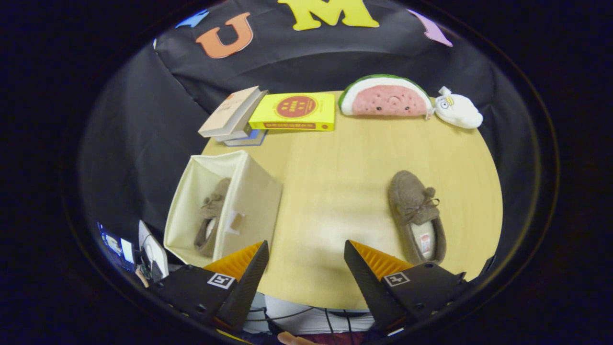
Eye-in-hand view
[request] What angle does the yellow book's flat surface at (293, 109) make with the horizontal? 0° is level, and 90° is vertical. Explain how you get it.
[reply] Normal (right, down, forward): [-0.09, -0.40, -0.91]
Up: [-0.28, -0.43, -0.86]
Result: 11 degrees
